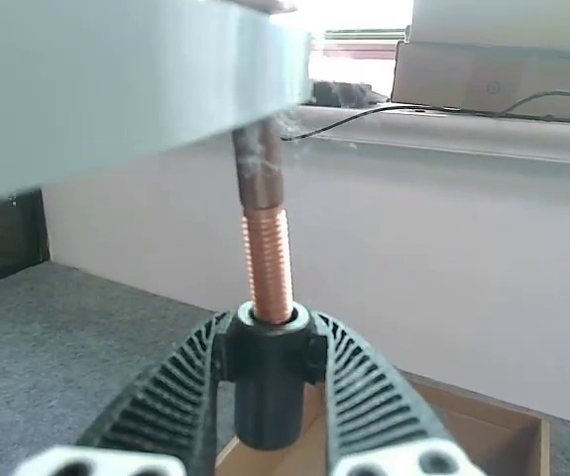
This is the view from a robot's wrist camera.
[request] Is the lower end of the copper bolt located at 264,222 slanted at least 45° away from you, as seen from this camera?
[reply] nope
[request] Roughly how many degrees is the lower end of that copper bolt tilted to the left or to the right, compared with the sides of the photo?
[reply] to the right by 6°
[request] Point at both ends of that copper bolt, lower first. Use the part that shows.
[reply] 274,323 and 254,120
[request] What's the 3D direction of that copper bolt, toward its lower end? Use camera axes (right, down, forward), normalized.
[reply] [0.07, 0.91, 0.41]
